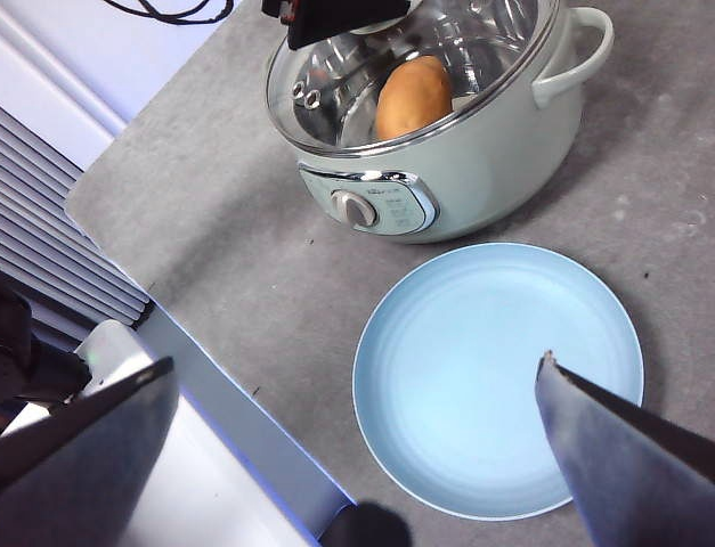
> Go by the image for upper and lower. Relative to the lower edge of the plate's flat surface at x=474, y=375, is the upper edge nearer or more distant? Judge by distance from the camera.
more distant
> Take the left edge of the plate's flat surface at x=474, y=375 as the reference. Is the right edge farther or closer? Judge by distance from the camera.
closer
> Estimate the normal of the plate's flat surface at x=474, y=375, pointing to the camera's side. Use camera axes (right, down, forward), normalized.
(-0.42, -0.46, -0.78)
